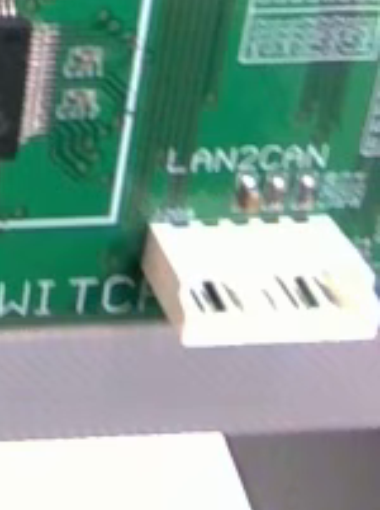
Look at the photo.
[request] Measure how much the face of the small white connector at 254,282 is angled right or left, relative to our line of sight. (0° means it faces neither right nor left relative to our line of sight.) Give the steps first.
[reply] Normal (right, down, forward): (0.40, -0.23, -0.89)
Result: Right by 27 degrees.
